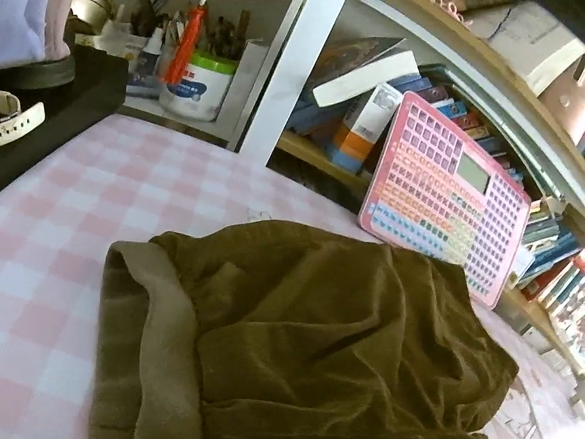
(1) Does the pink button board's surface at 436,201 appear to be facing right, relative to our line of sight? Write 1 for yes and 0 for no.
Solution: 1
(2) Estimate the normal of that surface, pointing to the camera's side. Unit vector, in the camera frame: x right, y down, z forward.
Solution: x=0.30, y=0.10, z=-0.95
